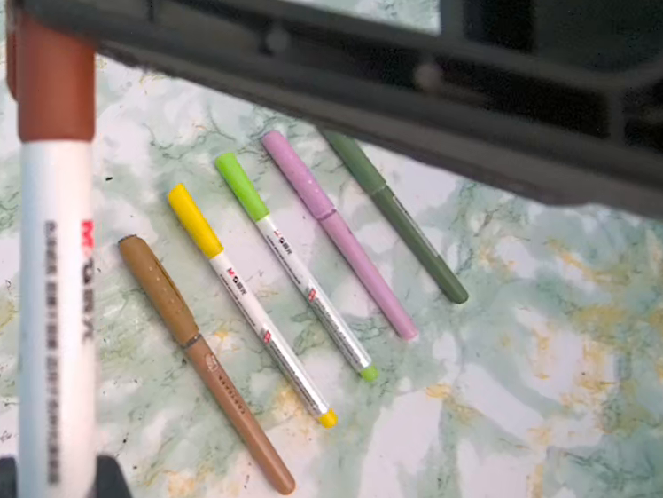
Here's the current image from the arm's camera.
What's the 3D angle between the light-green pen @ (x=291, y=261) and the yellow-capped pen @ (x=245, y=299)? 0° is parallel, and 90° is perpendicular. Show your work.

Ends: upper (x=219, y=156); lower (x=373, y=381)
Axis, lower to upper (right, down, forward): [-0.54, -0.82, -0.18]
Other ends: upper (x=171, y=189); lower (x=331, y=427)
Other axis, lower to upper: [-0.54, -0.81, -0.22]
Result: 2 degrees

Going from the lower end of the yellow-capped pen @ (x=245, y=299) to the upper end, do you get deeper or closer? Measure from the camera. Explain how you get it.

Ends: upper (x=171, y=189); lower (x=331, y=427)
Axis, lower to upper (right, down, forward): [-0.54, -0.81, -0.22]
Result: closer

